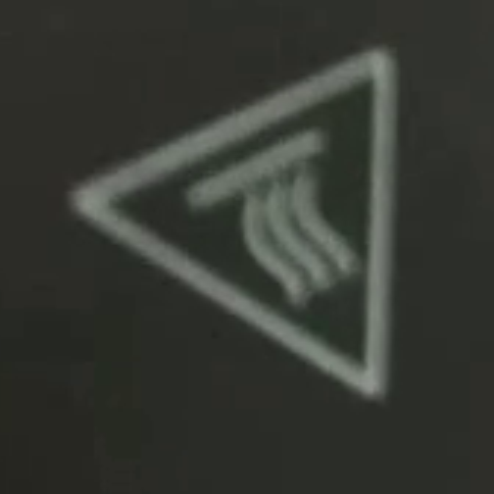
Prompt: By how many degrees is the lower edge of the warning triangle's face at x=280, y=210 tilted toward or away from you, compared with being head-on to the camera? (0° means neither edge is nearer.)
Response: away from me by 5°

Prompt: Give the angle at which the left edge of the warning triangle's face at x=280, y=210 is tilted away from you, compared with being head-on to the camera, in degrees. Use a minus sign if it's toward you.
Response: -23

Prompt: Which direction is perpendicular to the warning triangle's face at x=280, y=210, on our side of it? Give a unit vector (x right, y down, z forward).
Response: (0.38, 0.09, -0.92)

